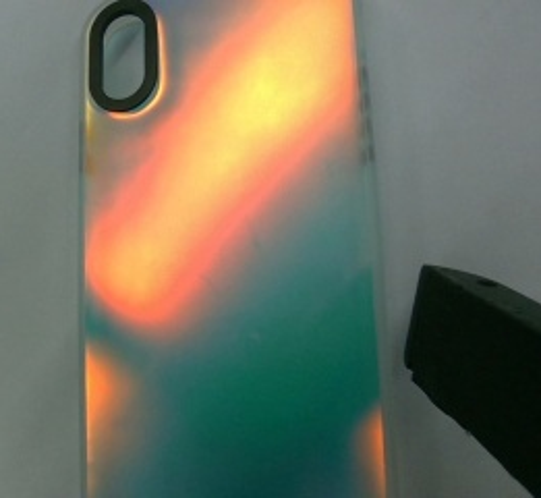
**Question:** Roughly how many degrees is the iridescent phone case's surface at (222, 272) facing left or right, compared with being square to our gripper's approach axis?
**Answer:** 15 deg left

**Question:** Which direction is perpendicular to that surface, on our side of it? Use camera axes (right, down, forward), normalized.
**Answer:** (0.01, -0.10, -0.99)

